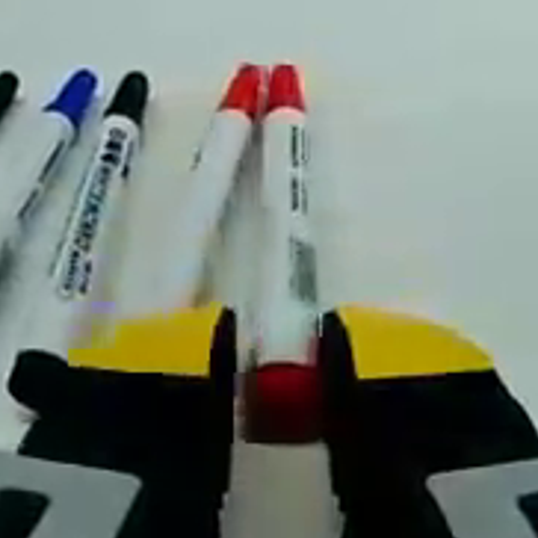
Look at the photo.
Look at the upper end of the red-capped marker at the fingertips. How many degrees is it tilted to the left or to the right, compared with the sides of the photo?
0 degrees.
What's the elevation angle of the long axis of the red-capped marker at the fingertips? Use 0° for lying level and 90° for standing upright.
3 degrees.
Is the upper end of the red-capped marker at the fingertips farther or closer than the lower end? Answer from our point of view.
Farther.
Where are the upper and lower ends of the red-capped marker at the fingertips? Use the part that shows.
column 283, row 66 and column 284, row 441
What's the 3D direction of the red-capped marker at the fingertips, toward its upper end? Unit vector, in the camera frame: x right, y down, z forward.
x=0.02, y=-0.70, z=0.72
